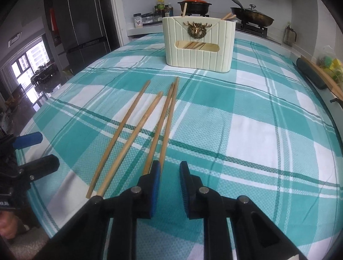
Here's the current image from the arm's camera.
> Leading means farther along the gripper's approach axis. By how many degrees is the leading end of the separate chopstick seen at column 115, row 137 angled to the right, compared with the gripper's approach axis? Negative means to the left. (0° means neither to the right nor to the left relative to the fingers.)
16
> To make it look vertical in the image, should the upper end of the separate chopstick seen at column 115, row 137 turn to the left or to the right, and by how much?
Turn it 28° left.
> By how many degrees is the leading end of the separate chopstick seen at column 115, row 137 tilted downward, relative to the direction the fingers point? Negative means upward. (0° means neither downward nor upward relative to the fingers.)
-36
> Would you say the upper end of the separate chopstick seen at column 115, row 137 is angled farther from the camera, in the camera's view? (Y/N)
Y
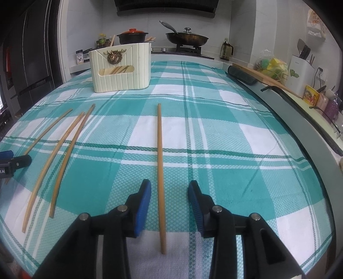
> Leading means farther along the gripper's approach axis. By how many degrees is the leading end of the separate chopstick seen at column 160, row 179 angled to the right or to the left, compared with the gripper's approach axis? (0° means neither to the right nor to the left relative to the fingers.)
4° left.
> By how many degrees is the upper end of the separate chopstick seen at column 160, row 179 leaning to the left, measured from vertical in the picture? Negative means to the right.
2
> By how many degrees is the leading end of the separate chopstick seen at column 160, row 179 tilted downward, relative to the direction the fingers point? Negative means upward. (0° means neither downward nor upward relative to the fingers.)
-30
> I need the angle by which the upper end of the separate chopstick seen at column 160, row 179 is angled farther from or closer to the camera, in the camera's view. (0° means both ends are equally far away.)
46° farther.
